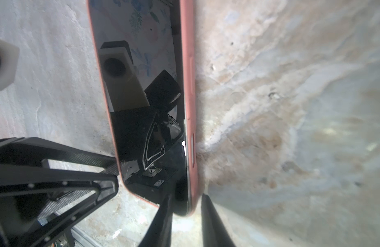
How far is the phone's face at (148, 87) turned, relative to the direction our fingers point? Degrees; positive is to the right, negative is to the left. -23
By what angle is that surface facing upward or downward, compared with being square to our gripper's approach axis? 12 deg up
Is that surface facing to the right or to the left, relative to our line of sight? Left
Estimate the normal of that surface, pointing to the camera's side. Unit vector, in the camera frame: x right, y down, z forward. x=-0.35, y=0.23, z=-0.91
